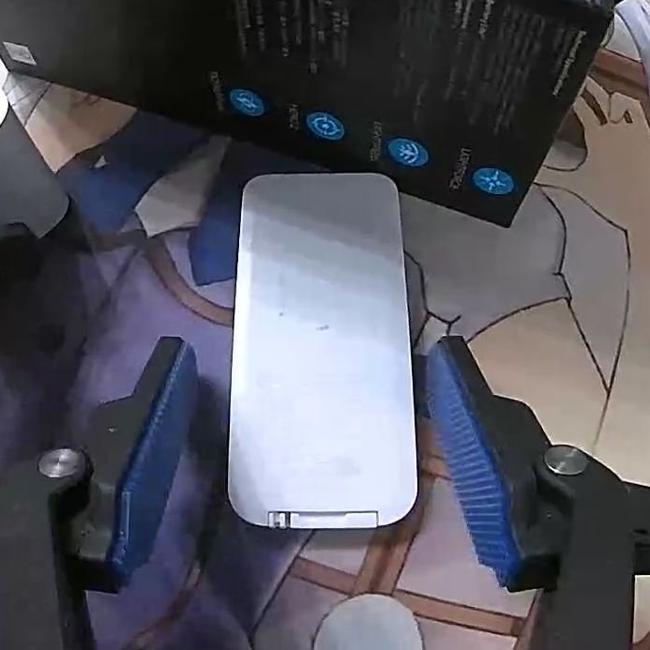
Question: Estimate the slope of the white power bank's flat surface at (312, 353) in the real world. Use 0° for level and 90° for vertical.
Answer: 2 degrees.

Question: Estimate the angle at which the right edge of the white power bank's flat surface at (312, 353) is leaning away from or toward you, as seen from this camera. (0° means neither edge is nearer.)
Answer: 3 degrees toward.

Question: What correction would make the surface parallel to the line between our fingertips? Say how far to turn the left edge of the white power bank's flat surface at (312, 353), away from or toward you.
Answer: Turn it 3 degrees toward me.

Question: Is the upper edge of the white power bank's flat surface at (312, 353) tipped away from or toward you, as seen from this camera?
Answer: Away.

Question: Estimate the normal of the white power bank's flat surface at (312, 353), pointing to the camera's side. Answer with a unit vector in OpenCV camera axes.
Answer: x=-0.03, y=-0.33, z=-0.94

